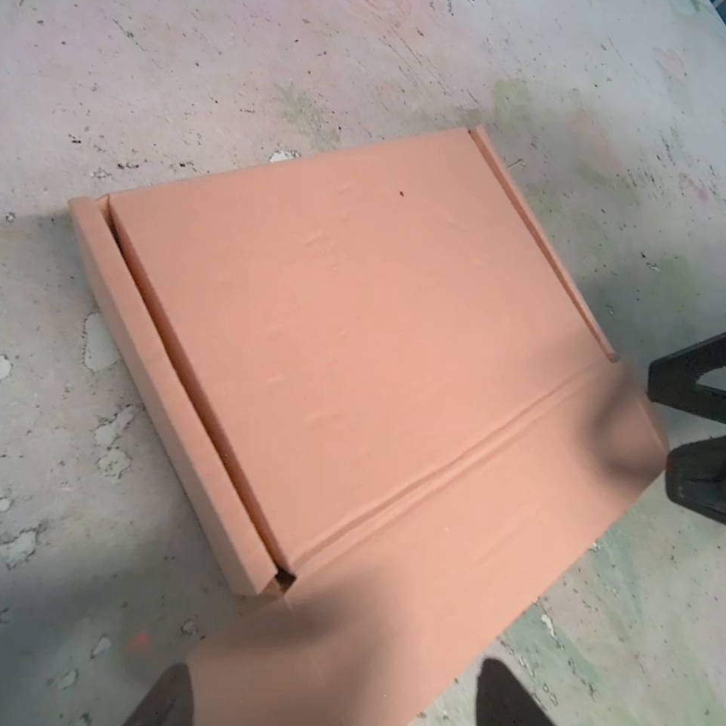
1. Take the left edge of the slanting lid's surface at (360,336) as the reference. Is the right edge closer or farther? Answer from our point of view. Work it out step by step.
Normal (right, down, forward): (0.43, -0.40, -0.81)
Result: farther
